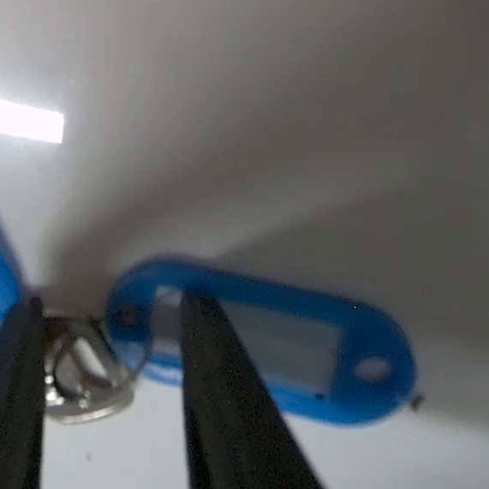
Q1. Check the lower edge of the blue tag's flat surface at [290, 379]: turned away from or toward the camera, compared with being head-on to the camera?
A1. Away from the camera

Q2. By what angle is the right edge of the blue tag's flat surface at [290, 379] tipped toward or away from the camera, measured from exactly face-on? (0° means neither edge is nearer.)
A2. Away from the camera by 6 degrees

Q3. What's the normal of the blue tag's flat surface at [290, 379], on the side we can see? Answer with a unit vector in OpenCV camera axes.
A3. (0.03, 0.55, -0.84)

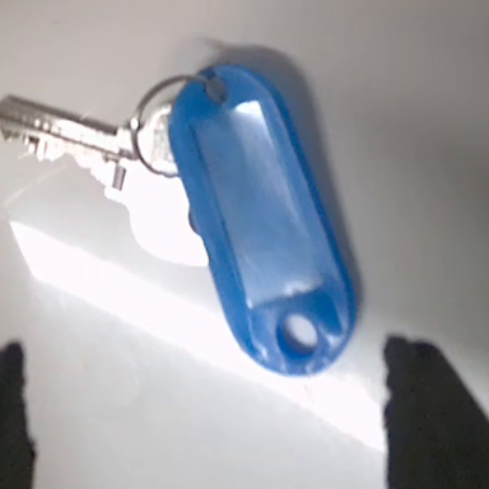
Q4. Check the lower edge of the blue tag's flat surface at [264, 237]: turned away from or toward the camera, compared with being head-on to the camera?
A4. Away from the camera

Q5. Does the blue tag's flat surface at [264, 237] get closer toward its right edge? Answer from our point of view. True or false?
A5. True

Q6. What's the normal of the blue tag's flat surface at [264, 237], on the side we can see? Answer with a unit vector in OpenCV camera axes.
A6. (-0.26, 0.34, -0.90)

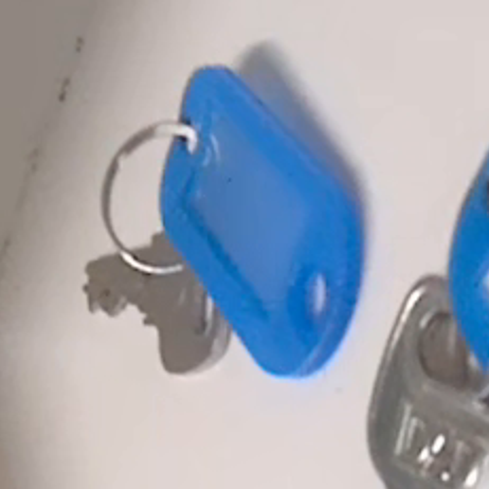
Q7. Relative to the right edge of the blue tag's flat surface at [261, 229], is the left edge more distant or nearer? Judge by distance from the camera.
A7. More distant

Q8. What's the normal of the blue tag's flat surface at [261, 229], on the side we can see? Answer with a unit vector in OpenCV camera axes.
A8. (-0.84, -0.13, -0.52)

